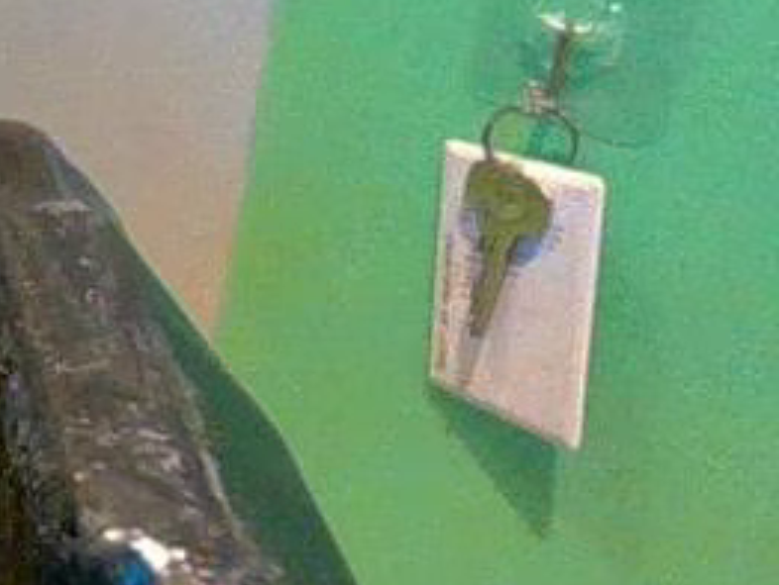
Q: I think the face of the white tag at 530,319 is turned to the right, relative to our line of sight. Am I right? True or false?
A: False
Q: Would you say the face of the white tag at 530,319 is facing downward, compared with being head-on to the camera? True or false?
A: True
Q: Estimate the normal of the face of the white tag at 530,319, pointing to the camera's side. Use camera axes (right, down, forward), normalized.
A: [-0.64, 0.23, -0.73]
